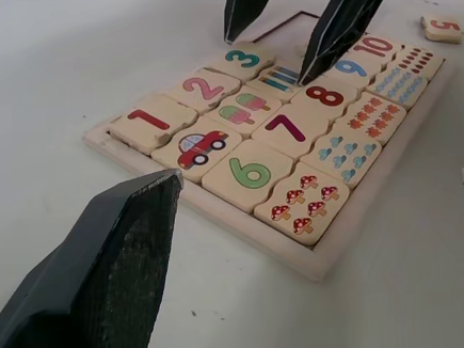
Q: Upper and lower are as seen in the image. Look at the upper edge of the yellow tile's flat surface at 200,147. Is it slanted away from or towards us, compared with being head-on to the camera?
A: Away from us
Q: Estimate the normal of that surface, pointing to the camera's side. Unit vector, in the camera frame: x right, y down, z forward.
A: x=-0.01, y=-0.70, z=-0.71
